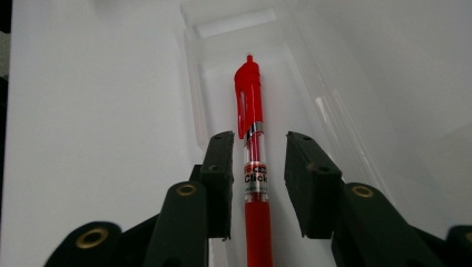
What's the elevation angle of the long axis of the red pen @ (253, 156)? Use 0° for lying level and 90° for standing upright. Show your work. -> Ends: upper (246, 55); lower (261, 266)
Axis, lower to upper (right, down, forward): [-0.03, -0.89, 0.46]
Up: [-0.13, -0.45, -0.89]
Result: 0°
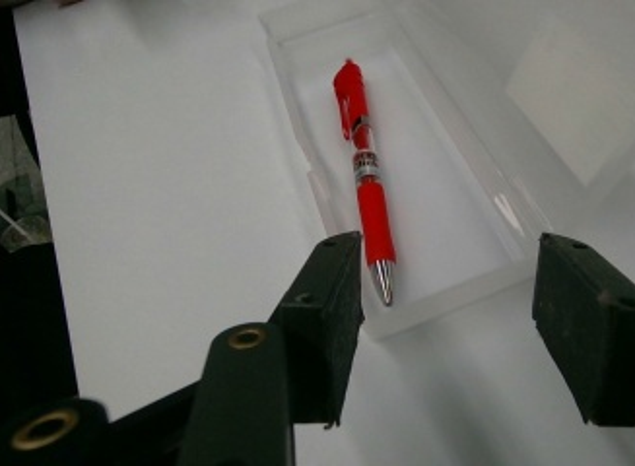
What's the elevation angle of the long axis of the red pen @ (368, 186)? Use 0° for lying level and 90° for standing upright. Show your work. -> Ends: upper (346, 59); lower (389, 305)
Axis, lower to upper (right, down, forward): [-0.08, -0.84, 0.54]
Up: [-0.30, -0.53, -0.80]
Result: 2°
